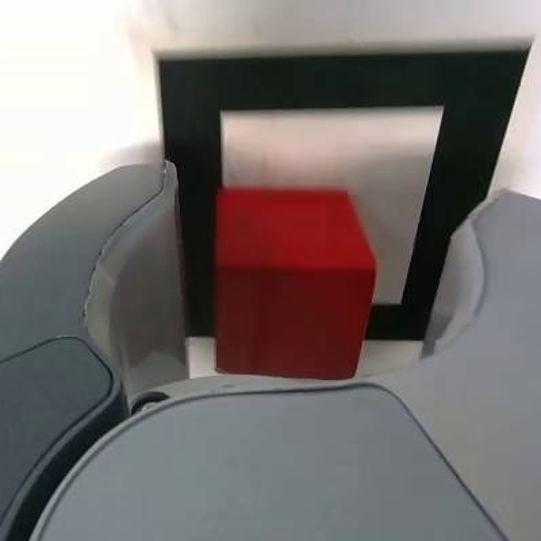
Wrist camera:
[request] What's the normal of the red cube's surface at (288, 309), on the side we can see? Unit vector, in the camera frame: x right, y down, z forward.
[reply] (0.05, 0.52, -0.85)
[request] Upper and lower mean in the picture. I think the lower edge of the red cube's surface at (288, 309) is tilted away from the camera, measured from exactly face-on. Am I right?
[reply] Yep.
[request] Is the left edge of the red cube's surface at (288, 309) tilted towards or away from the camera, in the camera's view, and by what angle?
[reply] Towards by 5°.
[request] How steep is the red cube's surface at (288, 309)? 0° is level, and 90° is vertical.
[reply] 6°.
